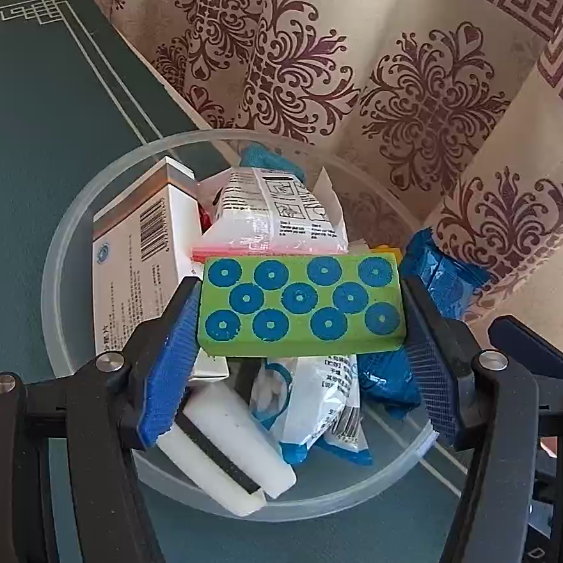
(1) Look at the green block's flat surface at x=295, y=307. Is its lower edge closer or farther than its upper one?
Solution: Closer
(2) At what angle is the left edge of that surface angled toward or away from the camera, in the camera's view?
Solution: 2 deg away
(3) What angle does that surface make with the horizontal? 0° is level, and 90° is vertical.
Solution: 20 deg
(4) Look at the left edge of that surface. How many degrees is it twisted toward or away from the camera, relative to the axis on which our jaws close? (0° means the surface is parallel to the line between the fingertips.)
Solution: 1 deg away
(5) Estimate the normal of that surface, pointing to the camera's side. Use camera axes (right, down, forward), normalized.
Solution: x=-0.06, y=-0.39, z=-0.92
